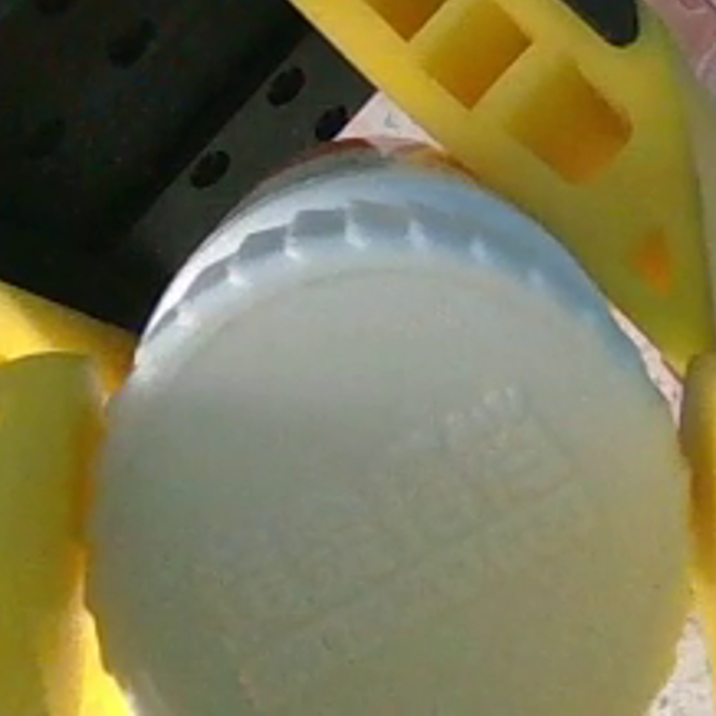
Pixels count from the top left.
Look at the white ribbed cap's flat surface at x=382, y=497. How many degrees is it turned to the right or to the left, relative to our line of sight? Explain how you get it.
Normal (right, down, forward): [-0.03, 0.22, -0.97]
Result: left by 1 degree
